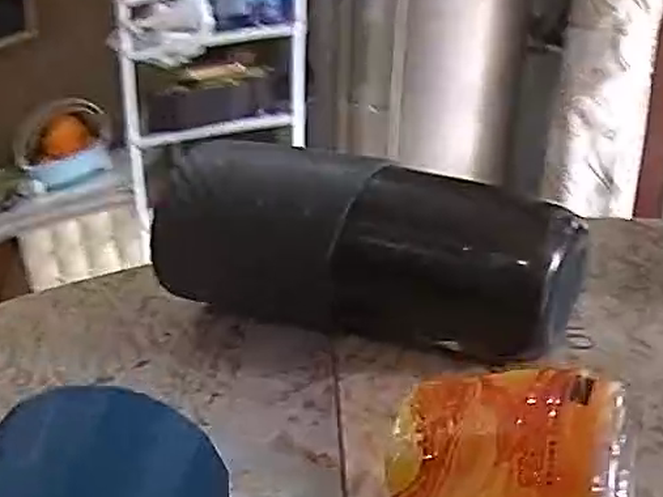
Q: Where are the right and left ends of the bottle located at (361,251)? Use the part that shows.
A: (573,310) and (146,212)
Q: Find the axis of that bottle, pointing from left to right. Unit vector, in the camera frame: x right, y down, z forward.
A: [0.89, 0.24, -0.39]
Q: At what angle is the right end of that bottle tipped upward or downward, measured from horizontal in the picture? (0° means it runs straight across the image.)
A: downward by 13°
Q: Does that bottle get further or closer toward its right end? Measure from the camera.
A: closer
